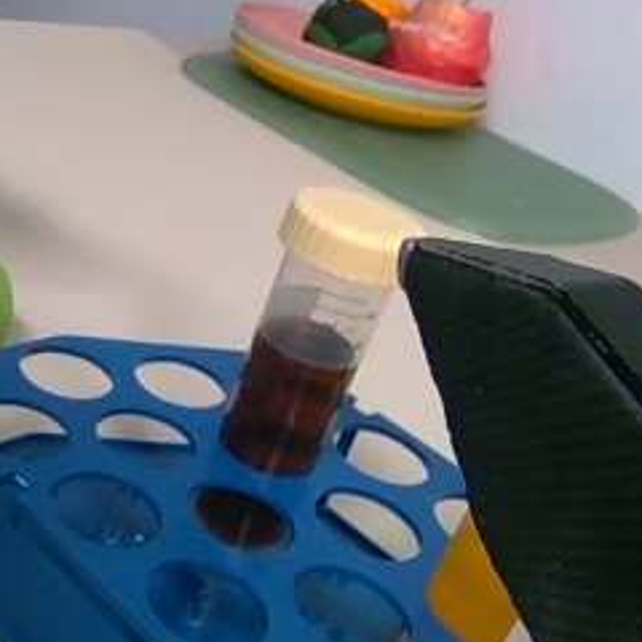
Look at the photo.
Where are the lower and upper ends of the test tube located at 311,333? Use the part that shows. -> 261,470 and 361,194
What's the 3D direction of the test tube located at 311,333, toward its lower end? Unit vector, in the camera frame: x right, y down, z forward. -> (-0.30, 0.84, 0.46)
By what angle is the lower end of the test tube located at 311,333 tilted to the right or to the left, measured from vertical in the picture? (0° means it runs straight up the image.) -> Left by 20°
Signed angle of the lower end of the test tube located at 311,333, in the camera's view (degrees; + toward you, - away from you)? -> -29
